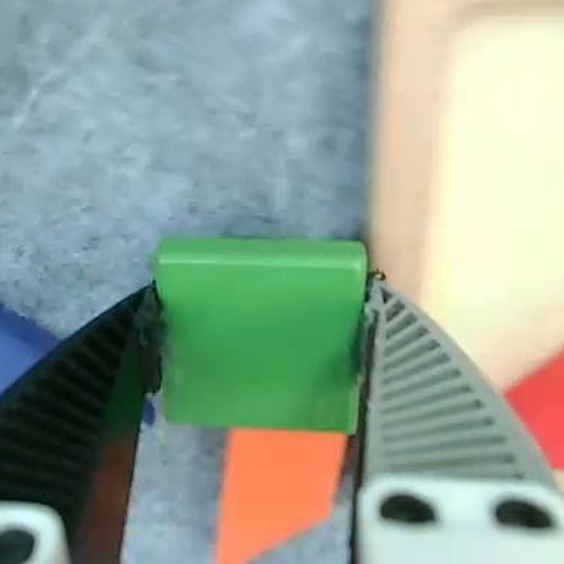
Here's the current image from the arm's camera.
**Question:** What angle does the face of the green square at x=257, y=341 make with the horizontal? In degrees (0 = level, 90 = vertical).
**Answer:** 6 deg

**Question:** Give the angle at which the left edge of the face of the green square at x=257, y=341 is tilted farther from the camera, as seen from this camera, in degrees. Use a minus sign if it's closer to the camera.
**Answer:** 5

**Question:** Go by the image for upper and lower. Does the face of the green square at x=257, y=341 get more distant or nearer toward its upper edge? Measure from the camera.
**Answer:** nearer

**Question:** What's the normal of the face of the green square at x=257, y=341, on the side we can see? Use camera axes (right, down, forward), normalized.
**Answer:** [-0.04, 0.55, -0.84]

